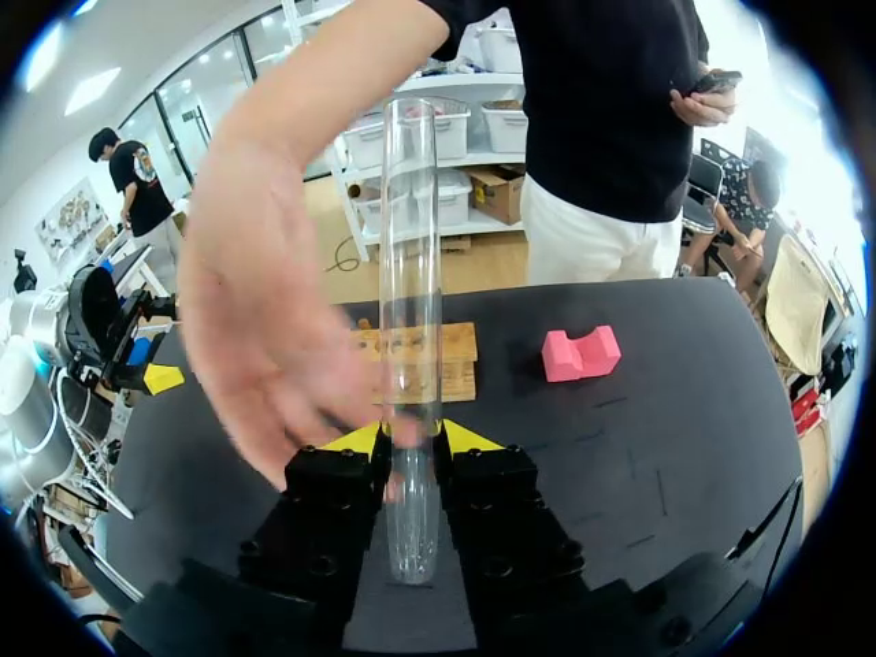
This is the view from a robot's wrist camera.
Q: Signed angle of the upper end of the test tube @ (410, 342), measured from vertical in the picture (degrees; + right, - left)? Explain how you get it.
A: Ends: upper (413, 99); lower (412, 583)
Result: 0
